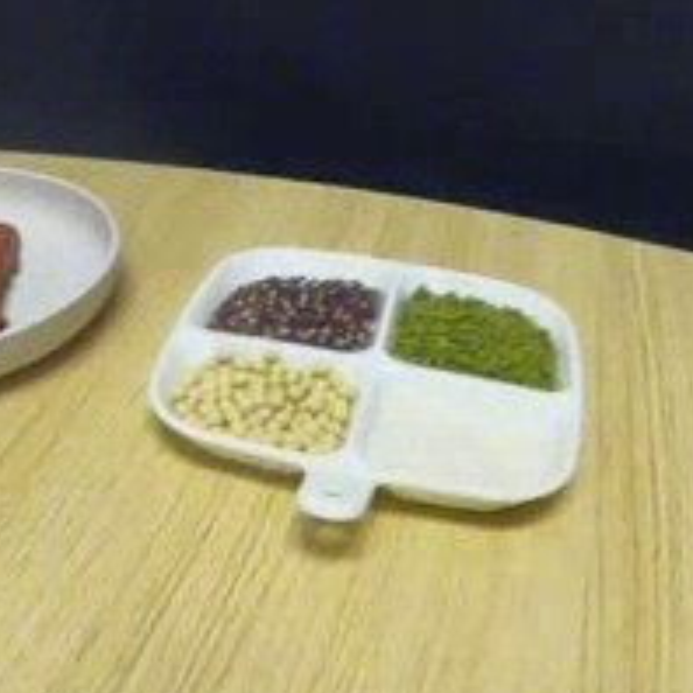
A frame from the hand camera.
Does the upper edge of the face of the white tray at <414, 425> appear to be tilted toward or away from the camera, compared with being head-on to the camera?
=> away
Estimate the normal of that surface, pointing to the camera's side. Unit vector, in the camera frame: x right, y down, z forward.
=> [0.05, -0.84, -0.54]
